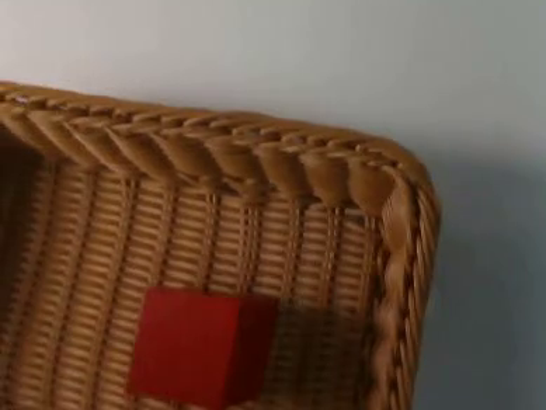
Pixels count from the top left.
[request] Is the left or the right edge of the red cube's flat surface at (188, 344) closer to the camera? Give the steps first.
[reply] Normal (right, down, forward): [-0.34, -0.09, -0.93]
Result: right
